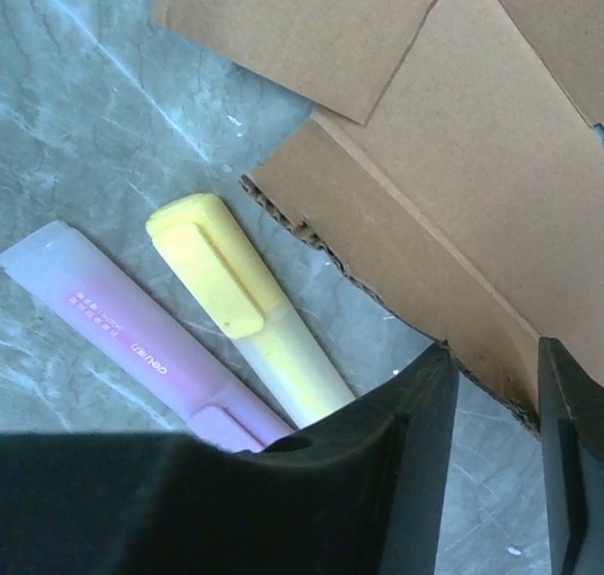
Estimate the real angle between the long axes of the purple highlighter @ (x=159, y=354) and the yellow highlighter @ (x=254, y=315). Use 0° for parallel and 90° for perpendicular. 13 degrees
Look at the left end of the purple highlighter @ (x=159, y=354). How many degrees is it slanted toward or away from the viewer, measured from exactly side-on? 9 degrees toward
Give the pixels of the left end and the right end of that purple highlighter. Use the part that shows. (x=23, y=238) and (x=271, y=451)
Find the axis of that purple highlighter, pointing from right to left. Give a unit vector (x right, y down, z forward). [-0.63, -0.74, -0.21]
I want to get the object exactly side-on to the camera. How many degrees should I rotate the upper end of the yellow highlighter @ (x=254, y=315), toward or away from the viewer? turn it 23 degrees away from the viewer
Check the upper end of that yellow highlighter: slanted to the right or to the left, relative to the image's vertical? left
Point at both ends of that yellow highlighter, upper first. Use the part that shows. (x=173, y=202) and (x=329, y=416)
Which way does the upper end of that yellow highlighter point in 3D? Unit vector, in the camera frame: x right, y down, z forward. [-0.48, -0.80, -0.37]
